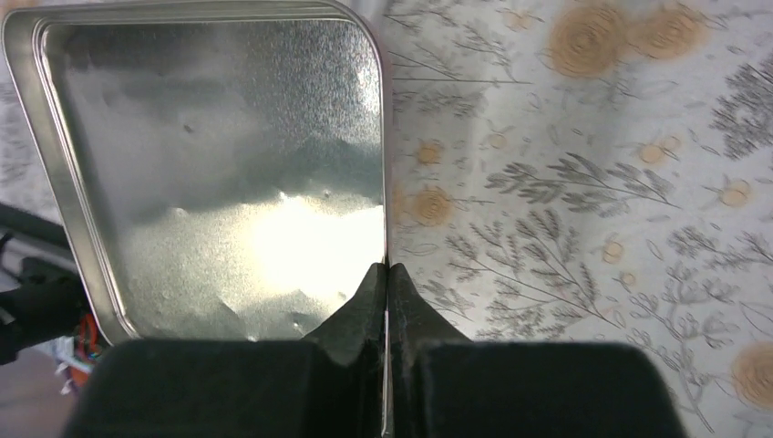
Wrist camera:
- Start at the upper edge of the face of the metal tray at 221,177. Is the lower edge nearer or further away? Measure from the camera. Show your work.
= Normal (right, down, forward): [-0.25, 0.35, -0.90]
Result: Further away.
